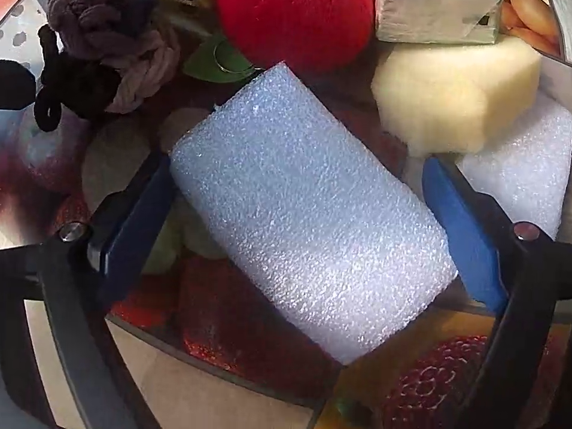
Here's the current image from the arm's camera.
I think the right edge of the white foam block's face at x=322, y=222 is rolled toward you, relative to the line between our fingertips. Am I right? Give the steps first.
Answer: Normal (right, down, forward): (-0.18, -0.14, -0.97)
Line between the fingertips: (1.00, 0.01, -0.03)
Result: yes
